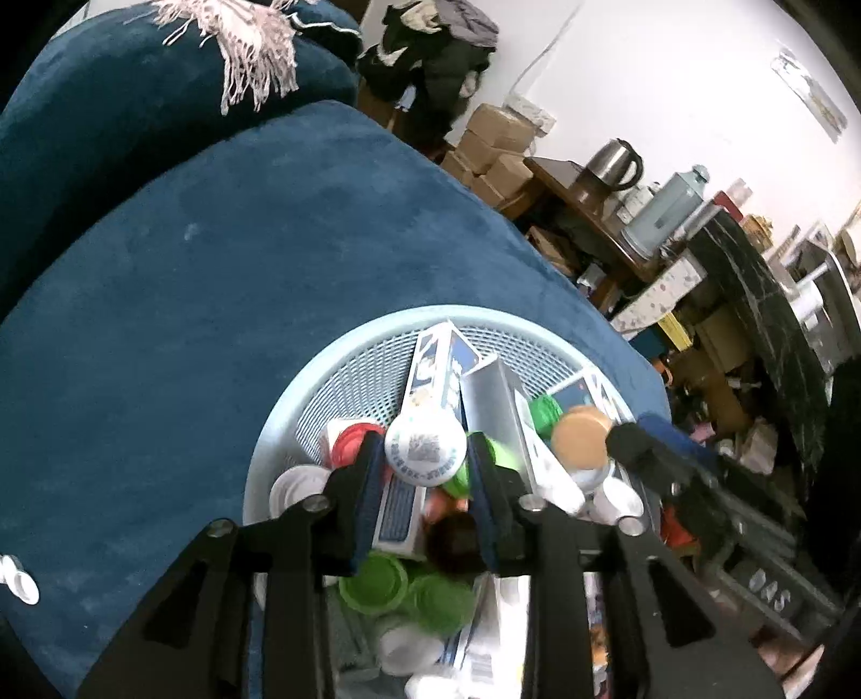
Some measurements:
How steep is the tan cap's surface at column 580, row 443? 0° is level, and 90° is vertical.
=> 52 degrees
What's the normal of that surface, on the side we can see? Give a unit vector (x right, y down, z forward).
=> [-0.42, 0.00, -0.91]
